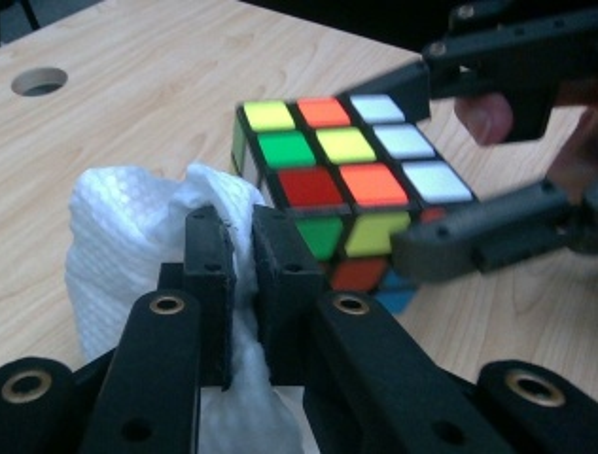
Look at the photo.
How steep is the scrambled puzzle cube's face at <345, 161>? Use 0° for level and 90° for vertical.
2 degrees
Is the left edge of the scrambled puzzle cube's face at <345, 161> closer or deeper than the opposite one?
closer
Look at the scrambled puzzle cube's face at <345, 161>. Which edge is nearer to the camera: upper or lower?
lower
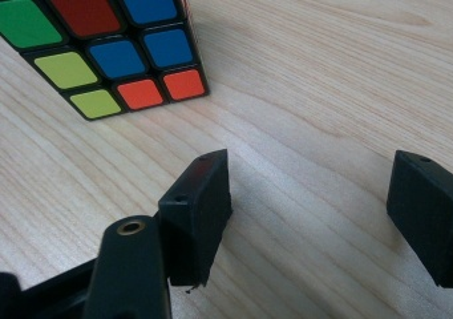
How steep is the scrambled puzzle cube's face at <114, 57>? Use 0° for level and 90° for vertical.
88 degrees
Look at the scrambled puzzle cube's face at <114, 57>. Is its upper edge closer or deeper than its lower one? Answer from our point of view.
closer
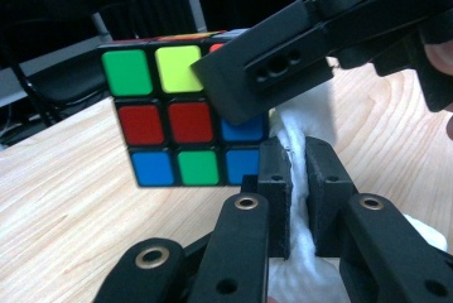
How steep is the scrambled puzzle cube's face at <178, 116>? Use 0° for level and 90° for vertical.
75 degrees
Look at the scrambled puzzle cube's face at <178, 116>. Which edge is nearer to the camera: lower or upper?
upper
